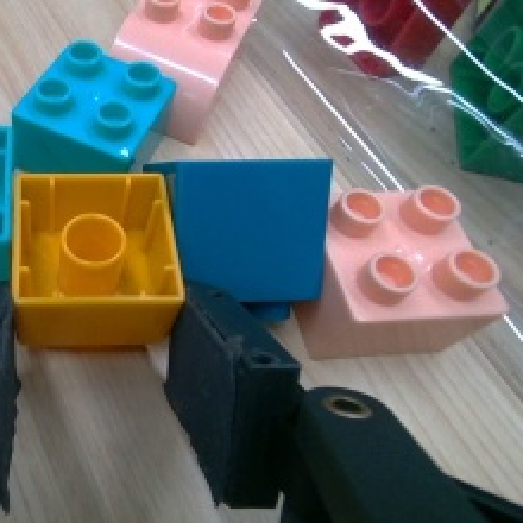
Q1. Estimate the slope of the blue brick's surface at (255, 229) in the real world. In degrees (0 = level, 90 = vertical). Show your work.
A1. Normal (right, down, forward): x=0.38, y=0.24, z=-0.90
Up: x=0.34, y=-0.53, z=-0.78
Result: 46°

